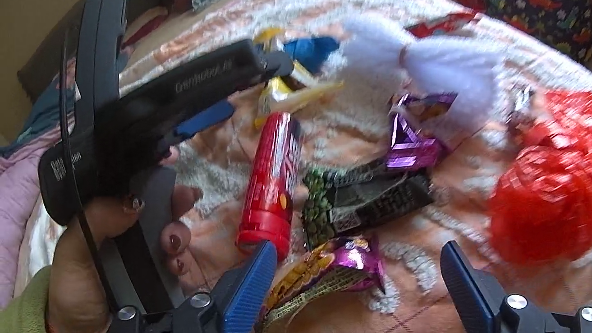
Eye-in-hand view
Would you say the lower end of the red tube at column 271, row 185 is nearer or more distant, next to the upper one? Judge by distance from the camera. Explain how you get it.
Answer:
Ends: lower column 260, row 259; upper column 287, row 113
Axis, upper to lower (right, down, forward): [-0.12, 0.80, -0.59]
Result: Nearer
